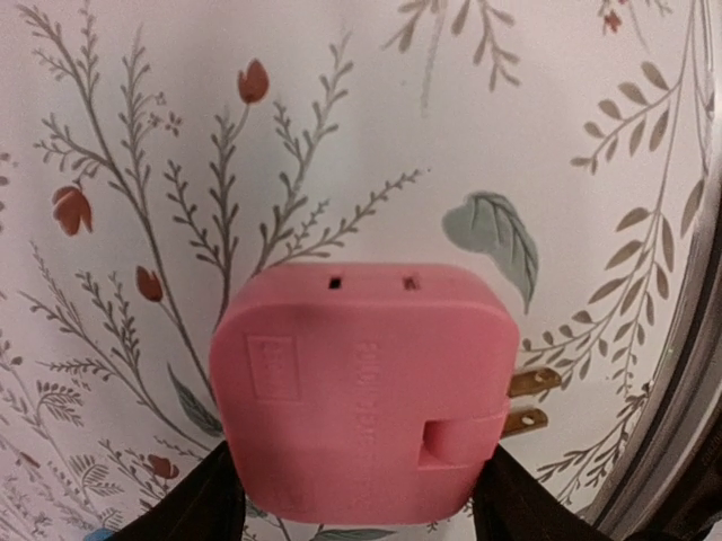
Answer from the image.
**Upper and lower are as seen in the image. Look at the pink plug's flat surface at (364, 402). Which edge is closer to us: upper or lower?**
Upper

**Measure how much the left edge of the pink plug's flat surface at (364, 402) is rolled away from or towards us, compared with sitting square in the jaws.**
0 degrees

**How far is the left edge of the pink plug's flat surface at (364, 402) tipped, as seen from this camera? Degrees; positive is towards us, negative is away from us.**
1

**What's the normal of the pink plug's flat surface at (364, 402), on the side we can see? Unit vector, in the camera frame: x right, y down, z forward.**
(0.01, 0.36, -0.93)

